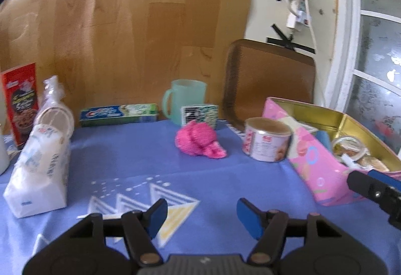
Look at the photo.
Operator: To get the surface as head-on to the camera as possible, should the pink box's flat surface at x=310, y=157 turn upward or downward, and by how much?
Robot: Turn it 4° downward.
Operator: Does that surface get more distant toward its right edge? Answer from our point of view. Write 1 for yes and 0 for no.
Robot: 0
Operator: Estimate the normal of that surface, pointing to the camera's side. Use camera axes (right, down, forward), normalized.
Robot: x=-0.99, y=-0.05, z=-0.11
